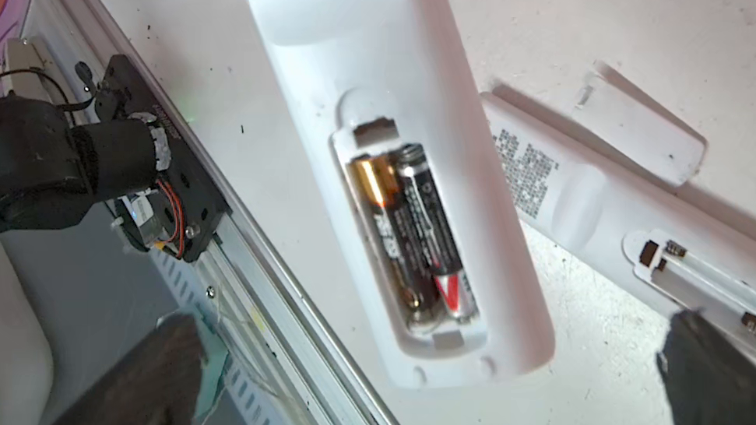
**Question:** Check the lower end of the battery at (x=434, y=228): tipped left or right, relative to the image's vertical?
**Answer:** Right.

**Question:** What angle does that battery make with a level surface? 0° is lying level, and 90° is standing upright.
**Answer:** 16 degrees.

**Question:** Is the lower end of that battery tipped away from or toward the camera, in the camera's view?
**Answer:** Away.

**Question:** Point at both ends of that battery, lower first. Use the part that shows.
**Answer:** (x=464, y=320) and (x=406, y=145)

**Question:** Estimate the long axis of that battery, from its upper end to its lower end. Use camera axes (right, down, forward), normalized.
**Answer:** [0.34, 0.86, 0.38]

